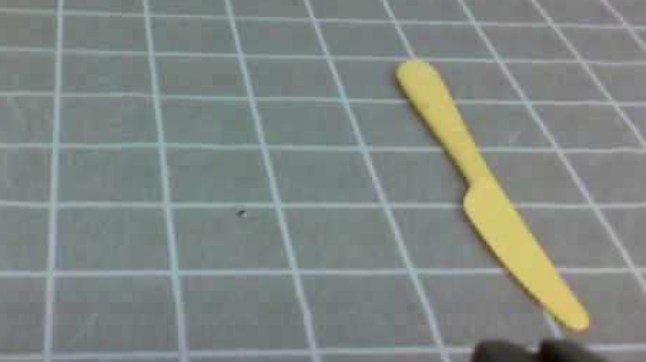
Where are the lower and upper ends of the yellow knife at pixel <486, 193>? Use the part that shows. <570, 335> and <408, 60>
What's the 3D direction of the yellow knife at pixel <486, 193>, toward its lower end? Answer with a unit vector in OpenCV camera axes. (0.28, 0.71, -0.65)
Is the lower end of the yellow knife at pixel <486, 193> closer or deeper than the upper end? Closer.
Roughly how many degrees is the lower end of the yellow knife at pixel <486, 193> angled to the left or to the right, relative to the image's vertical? To the right by 30 deg.
